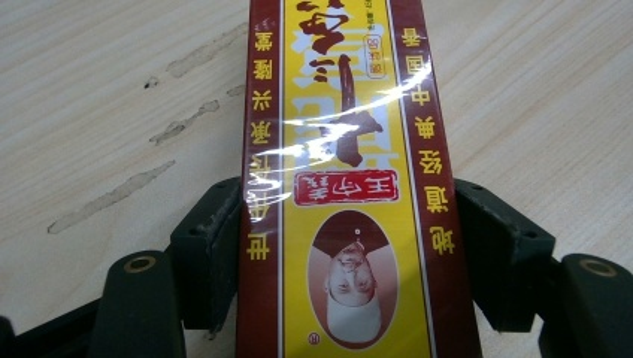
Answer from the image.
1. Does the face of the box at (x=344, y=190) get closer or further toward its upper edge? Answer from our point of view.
Further.
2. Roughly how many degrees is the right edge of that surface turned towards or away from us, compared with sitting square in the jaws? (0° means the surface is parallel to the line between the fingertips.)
0°.
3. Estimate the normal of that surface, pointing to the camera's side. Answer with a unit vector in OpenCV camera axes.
[-0.01, -0.32, -0.95]
